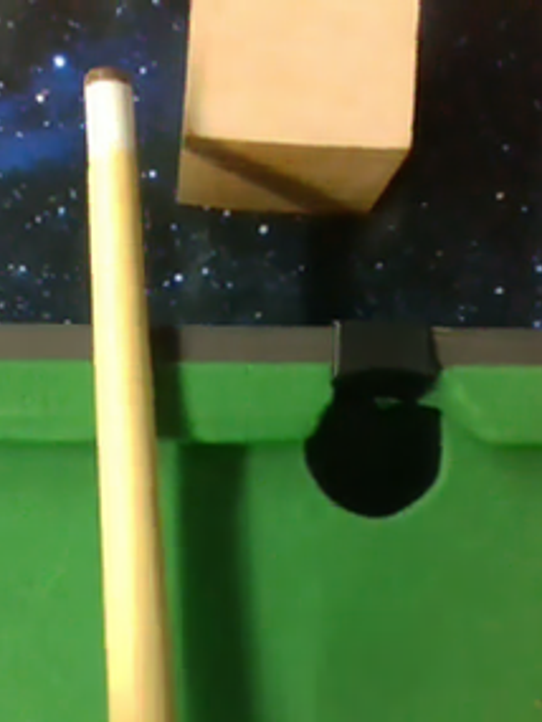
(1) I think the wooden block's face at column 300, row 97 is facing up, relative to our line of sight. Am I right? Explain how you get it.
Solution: Normal (right, down, forward): x=0.10, y=-0.14, z=-0.99
Result: Yep
